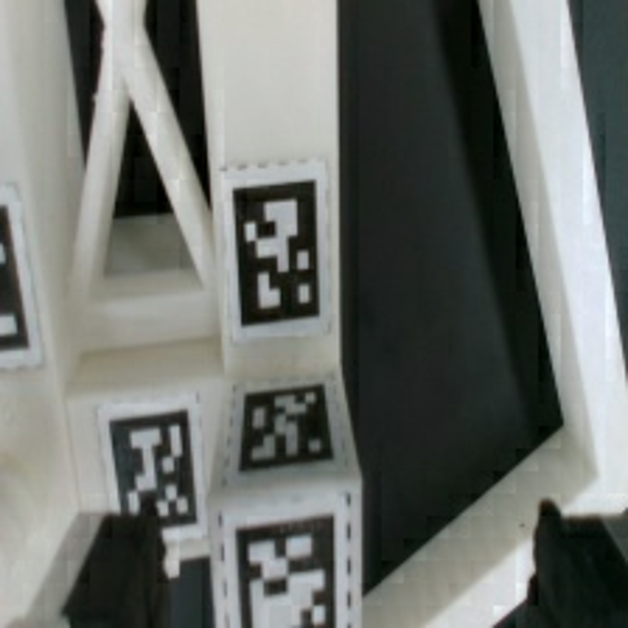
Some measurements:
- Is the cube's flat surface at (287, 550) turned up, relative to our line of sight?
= nope
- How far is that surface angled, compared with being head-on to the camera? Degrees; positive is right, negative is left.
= 2
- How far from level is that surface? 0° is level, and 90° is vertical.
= 2°
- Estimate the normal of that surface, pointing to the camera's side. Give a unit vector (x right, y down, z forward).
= x=0.07, y=0.33, z=-0.94
